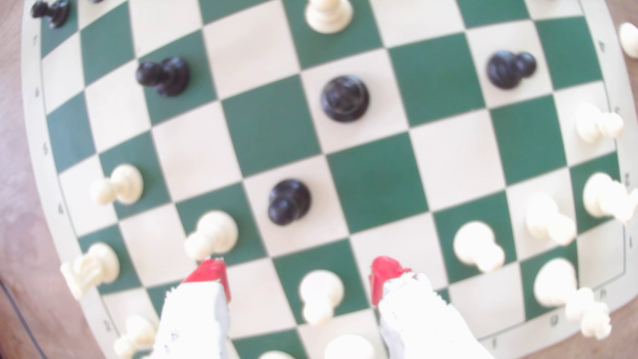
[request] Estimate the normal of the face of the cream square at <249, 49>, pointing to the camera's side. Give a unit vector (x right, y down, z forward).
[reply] x=-0.08, y=0.14, z=-0.99
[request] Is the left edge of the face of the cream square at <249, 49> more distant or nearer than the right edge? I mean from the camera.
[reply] More distant
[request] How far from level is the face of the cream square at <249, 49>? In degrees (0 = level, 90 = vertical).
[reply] 1 degree
